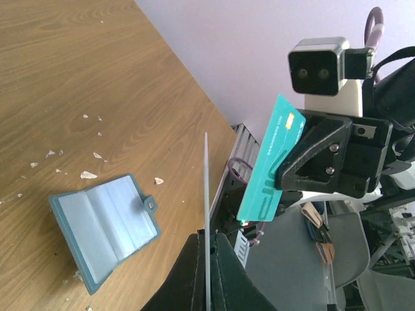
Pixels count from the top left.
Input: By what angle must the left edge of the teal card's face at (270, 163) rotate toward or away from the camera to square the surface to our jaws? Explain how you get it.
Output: Normal (right, down, forward): [0.71, 0.23, -0.67]
Line between the fingertips: [1.00, -0.01, 0.00]
Result: turn it away from the camera by 45°
